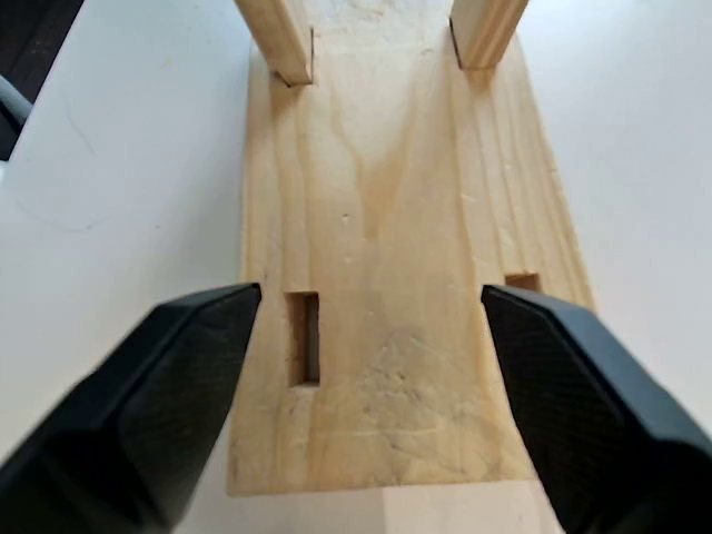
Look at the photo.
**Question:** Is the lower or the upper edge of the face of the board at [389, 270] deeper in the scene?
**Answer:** upper

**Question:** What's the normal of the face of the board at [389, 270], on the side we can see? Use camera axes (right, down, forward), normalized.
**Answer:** x=-0.03, y=-0.33, z=-0.94

